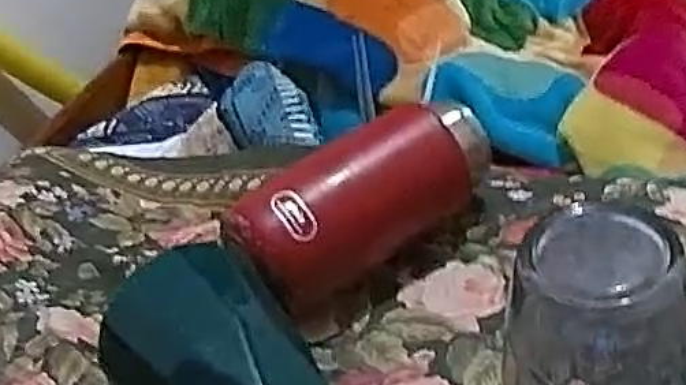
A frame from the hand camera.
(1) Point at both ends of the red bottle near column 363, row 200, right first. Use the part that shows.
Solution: column 482, row 128 and column 246, row 275
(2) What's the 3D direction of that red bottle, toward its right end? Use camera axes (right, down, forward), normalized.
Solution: x=0.79, y=-0.47, z=0.40
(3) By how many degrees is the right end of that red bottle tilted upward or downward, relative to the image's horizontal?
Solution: Up by 32°
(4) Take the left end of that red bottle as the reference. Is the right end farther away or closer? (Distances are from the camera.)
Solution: Farther away
